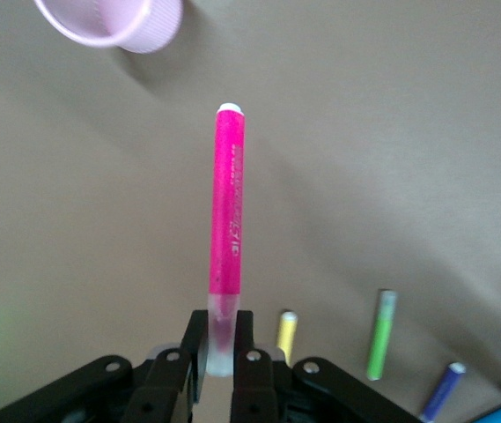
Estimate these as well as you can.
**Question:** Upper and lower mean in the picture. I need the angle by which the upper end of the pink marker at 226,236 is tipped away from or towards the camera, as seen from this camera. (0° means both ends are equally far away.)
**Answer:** away from the camera by 4°

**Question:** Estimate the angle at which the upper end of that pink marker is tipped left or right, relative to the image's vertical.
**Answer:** right by 3°

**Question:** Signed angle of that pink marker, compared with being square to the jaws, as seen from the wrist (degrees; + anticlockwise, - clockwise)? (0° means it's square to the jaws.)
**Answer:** -4

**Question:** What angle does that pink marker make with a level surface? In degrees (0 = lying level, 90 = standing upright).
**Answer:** 28°

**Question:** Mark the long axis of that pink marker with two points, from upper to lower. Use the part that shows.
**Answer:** 232,103 and 219,375

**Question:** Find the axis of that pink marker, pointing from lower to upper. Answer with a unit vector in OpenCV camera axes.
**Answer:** (0.04, -0.99, 0.14)

